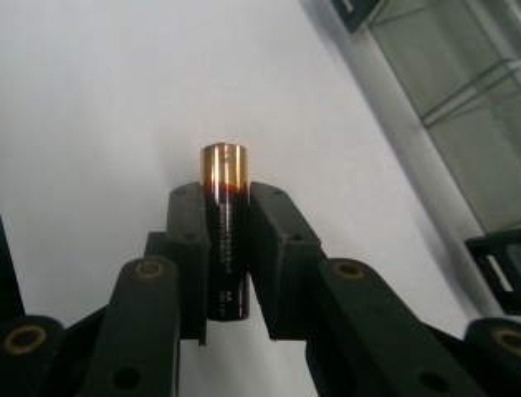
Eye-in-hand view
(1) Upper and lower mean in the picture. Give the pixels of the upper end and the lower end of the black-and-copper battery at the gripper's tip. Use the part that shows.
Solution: 225,142 and 231,320
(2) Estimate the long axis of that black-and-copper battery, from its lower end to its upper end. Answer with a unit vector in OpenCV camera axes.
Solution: x=-0.05, y=-0.98, z=0.18
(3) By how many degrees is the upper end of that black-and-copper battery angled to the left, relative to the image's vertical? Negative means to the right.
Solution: 2
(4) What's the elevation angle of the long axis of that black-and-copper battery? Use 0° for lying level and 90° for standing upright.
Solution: 1 degree
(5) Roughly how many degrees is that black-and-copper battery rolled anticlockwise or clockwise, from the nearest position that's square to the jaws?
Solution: anticlockwise by 1 degree
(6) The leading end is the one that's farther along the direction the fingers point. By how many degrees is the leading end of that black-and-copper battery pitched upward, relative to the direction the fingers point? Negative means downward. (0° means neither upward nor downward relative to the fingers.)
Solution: 61
